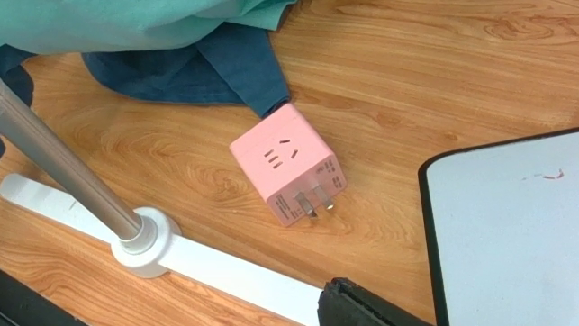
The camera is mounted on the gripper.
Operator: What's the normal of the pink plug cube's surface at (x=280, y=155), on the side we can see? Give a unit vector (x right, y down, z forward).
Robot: (-0.26, -0.44, -0.86)
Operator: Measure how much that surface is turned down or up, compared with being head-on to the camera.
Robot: 28° up.
